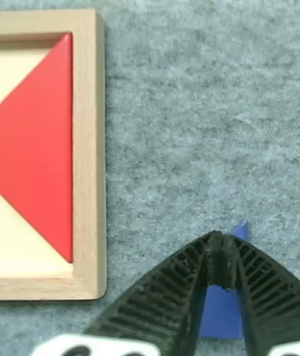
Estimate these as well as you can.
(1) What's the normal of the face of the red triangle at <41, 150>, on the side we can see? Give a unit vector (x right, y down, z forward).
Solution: (-0.27, -0.03, -0.96)
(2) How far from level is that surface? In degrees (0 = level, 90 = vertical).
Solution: 1 deg.
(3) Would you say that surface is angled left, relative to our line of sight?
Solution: Yes.
